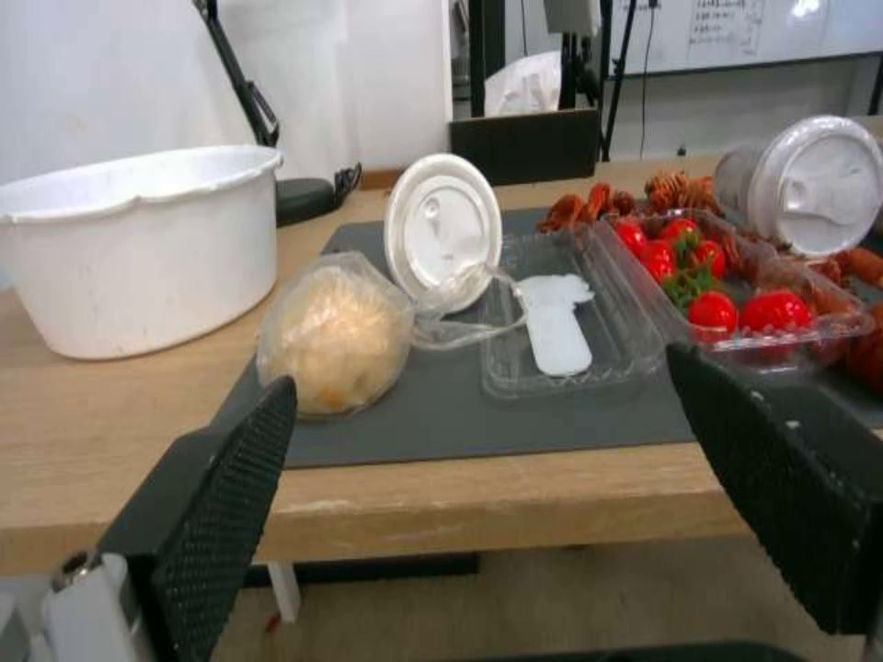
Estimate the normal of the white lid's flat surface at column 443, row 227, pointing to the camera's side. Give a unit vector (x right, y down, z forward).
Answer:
[0.18, 0.09, -0.98]
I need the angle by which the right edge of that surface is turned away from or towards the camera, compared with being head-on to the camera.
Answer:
away from the camera by 11°
